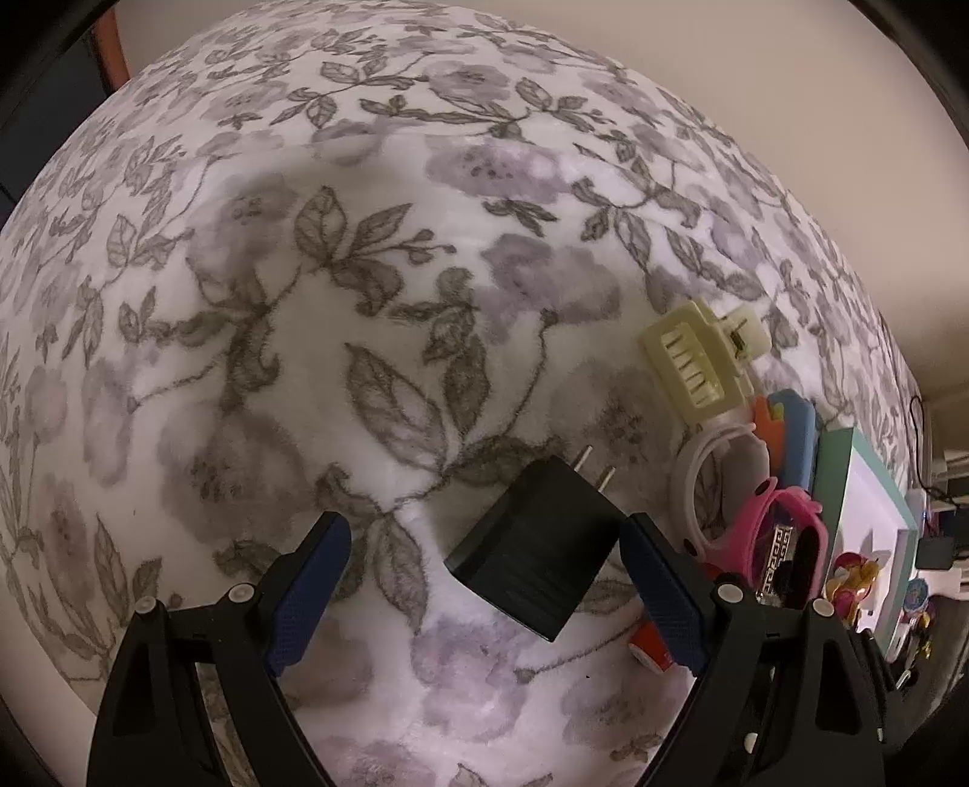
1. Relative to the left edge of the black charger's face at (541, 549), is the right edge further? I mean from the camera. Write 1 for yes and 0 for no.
1
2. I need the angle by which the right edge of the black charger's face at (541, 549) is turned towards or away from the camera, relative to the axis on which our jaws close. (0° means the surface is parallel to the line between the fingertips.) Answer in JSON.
{"direction": "away", "degrees": 11}
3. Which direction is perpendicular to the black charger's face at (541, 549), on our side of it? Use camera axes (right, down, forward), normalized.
[0.21, -0.28, -0.94]
